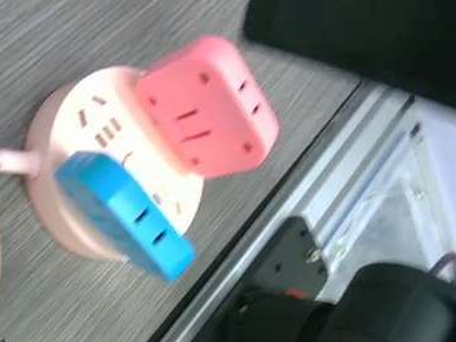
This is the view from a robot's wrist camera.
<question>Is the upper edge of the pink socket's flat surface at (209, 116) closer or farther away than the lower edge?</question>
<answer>closer</answer>
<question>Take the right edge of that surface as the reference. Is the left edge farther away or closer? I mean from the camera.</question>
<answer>farther away</answer>
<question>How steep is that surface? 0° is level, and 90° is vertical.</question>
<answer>85 degrees</answer>
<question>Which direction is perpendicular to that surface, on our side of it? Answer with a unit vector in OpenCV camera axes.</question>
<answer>x=-0.42, y=0.63, z=-0.65</answer>
